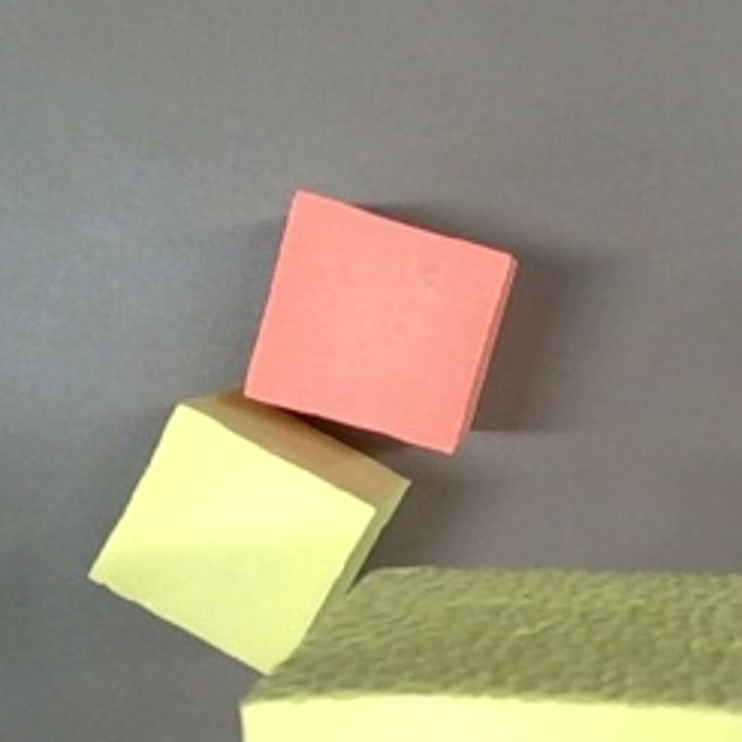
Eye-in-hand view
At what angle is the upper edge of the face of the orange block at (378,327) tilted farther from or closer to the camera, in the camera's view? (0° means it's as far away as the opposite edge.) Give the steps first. Normal (right, down, forward): (-0.17, 0.06, -0.98)
Result: closer by 2°
